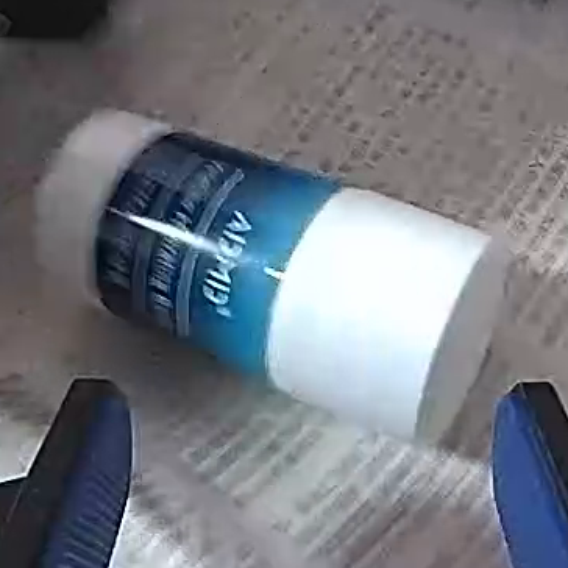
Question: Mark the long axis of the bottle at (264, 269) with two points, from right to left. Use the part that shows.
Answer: (482, 364) and (47, 169)

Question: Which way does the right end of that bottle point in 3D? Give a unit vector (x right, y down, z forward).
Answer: x=0.84, y=0.38, z=-0.38

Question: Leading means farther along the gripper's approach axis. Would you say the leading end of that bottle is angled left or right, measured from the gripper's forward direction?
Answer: Left

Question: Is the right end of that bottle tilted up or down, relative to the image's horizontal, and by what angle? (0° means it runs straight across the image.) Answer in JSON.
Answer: {"direction": "down", "degrees": 24}

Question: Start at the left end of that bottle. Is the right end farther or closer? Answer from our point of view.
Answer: Closer

